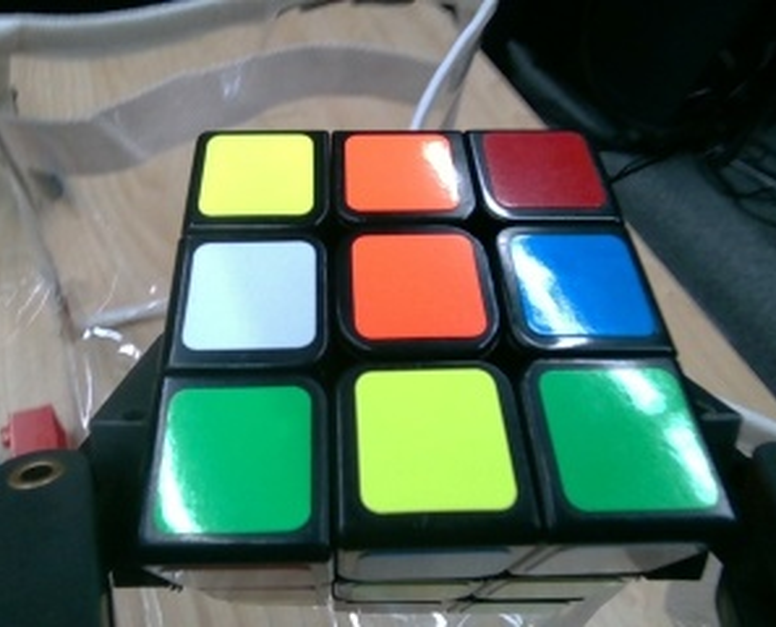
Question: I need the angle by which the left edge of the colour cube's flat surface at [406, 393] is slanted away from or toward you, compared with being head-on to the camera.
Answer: toward by 6 deg

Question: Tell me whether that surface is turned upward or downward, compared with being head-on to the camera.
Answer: up

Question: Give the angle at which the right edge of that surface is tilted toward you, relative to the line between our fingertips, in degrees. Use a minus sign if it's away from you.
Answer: 1

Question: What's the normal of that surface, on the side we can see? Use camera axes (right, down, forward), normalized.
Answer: [0.07, -0.51, -0.86]

